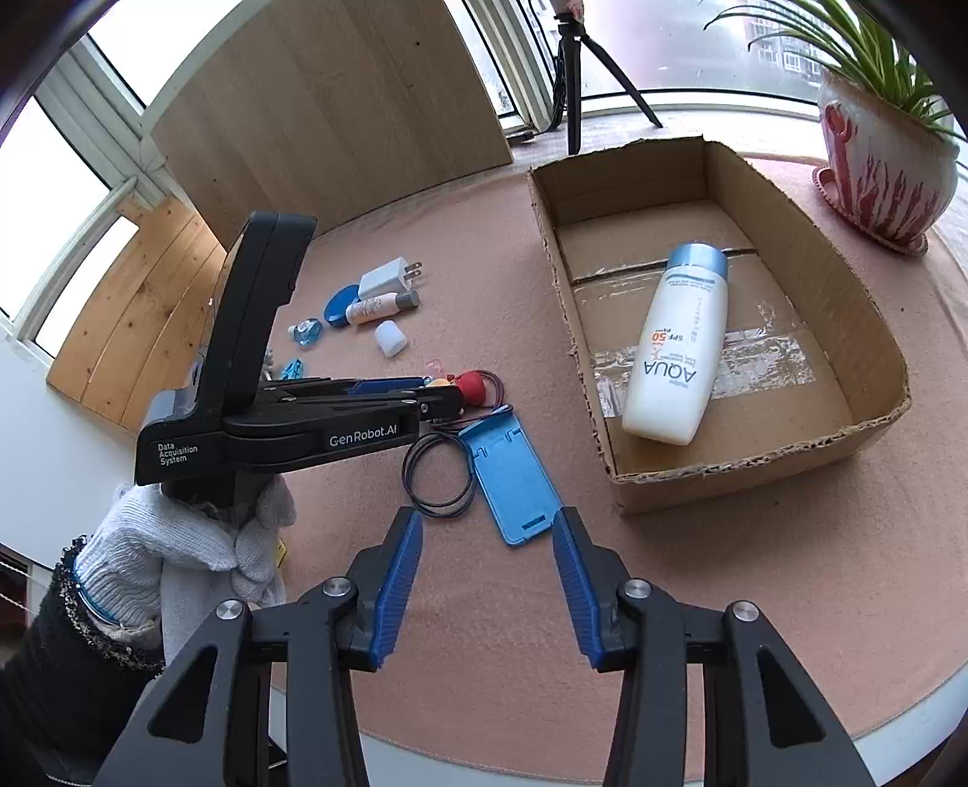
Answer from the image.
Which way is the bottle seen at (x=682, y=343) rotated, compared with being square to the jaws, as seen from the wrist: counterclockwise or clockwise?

clockwise

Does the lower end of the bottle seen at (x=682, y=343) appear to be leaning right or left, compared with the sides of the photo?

left

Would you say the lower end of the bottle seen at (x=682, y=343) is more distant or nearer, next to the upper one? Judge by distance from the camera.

nearer

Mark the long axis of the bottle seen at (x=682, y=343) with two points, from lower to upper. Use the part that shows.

(x=652, y=441) and (x=704, y=243)

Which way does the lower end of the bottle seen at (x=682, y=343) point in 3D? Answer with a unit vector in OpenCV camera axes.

x=-0.46, y=0.83, z=-0.31

